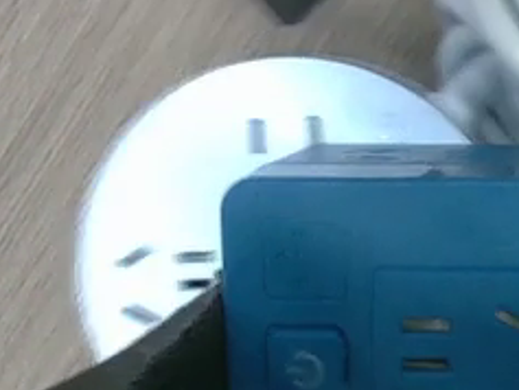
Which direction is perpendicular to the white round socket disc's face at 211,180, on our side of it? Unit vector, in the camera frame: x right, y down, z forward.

[-0.41, 0.01, -0.91]

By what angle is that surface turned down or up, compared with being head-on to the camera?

Up by 1 degree

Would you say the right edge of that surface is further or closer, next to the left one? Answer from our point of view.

Closer

